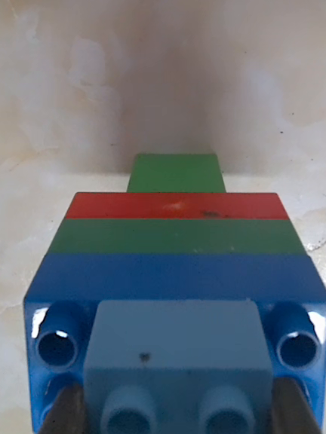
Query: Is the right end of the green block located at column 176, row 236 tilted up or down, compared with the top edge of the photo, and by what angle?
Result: 1 degree down
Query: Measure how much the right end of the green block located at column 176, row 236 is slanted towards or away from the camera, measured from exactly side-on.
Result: 3 degrees towards
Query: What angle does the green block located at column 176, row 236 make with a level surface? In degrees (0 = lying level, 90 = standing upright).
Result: 3 degrees
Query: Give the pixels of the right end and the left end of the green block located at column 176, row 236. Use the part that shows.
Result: column 304, row 237 and column 50, row 235
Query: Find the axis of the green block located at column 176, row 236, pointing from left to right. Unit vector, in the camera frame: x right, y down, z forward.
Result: (1.00, 0.01, -0.07)
